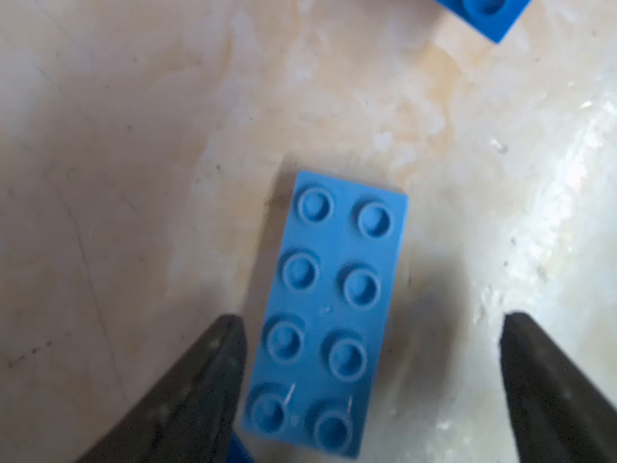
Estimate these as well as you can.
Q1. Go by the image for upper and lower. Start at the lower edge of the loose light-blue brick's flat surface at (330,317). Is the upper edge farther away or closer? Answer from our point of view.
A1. Closer

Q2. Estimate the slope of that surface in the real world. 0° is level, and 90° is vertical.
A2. 1°

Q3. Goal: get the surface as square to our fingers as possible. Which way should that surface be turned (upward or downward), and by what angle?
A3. Turn it down by 35°

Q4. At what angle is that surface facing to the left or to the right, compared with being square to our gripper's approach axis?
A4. Left by 1°

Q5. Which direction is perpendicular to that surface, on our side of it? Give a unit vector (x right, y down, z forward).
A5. x=-0.16, y=0.12, z=-0.98

